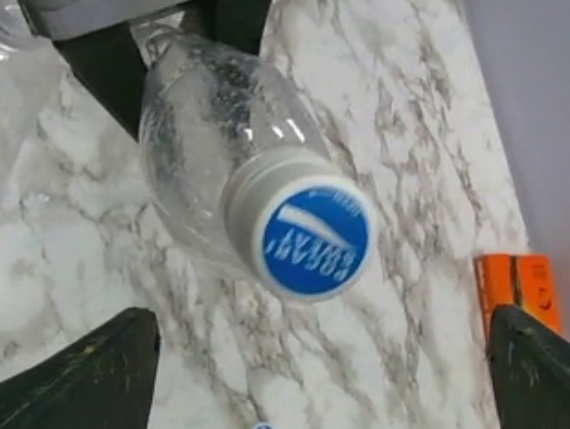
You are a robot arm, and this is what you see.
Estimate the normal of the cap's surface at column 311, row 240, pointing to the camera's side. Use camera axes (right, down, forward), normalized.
x=0.24, y=0.29, z=-0.93
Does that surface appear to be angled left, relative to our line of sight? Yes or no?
No.
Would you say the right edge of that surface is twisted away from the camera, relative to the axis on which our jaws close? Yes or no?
Yes.
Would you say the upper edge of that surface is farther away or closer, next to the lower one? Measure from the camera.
Closer.
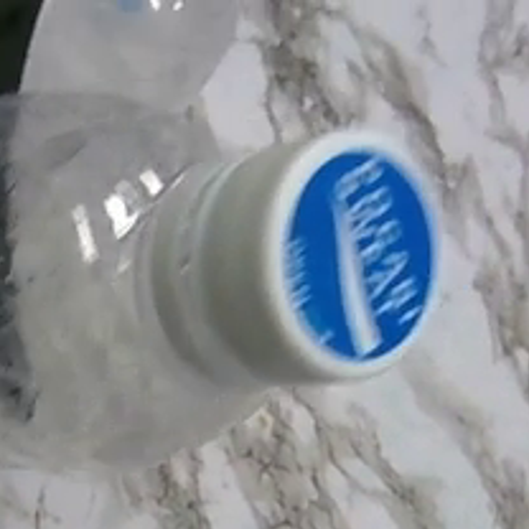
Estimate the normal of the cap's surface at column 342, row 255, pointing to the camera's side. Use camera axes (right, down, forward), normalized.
x=0.58, y=-0.11, z=-0.80
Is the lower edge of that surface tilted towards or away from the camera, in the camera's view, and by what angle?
8 deg towards the camera.
